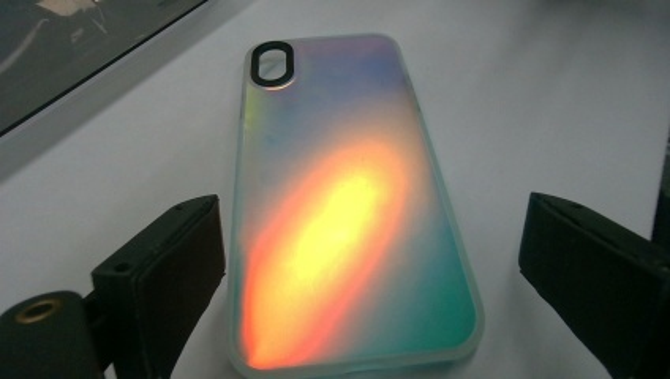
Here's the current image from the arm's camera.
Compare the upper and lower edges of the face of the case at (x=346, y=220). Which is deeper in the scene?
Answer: upper
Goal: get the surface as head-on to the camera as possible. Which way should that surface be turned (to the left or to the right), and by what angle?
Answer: turn it 2° left
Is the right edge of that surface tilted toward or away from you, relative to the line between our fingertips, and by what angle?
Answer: 0°
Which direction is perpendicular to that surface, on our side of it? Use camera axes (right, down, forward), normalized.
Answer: x=0.00, y=-0.53, z=-0.85
